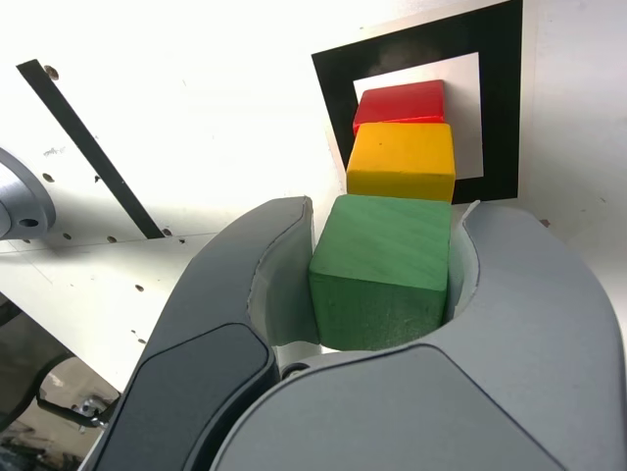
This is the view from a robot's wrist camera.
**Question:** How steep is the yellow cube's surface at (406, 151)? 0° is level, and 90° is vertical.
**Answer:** 86 deg

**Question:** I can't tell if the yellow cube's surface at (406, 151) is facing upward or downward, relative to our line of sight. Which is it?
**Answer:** upward

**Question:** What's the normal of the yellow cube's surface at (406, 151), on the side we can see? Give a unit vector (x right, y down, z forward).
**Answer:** [-0.16, -0.70, -0.70]

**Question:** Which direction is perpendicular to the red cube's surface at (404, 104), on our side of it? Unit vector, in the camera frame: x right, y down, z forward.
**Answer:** [-0.22, -0.72, -0.65]

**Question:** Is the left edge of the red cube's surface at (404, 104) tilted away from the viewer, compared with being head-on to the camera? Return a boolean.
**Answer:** true

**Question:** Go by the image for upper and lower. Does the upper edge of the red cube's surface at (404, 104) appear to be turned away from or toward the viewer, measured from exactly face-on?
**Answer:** away from the viewer

